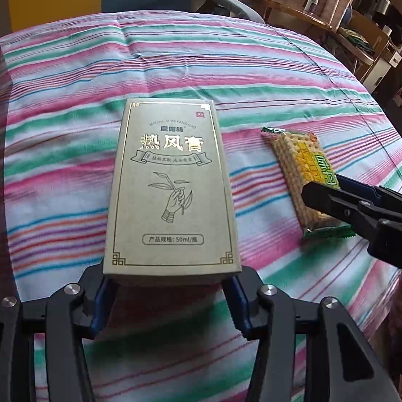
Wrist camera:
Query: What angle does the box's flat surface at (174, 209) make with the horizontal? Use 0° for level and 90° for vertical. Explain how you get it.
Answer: Normal (right, down, forward): (0.15, -0.43, -0.89)
Up: (0.24, -0.43, -0.87)
Result: 5°
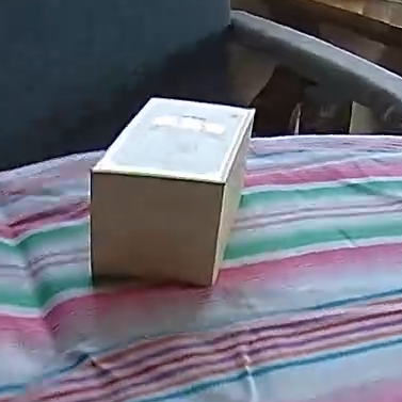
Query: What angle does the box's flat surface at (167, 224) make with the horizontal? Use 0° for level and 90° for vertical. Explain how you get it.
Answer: Normal (right, down, forward): (-0.17, 0.40, -0.90)
Up: (0.04, -0.91, -0.41)
Result: 90°
